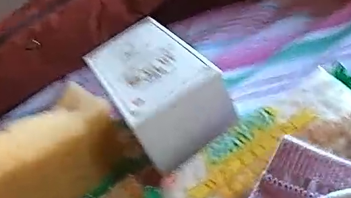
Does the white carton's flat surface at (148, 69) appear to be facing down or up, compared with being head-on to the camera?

up

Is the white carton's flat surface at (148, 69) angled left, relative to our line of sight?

yes

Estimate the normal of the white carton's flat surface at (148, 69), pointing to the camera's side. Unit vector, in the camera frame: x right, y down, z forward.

(-0.37, -0.73, -0.58)

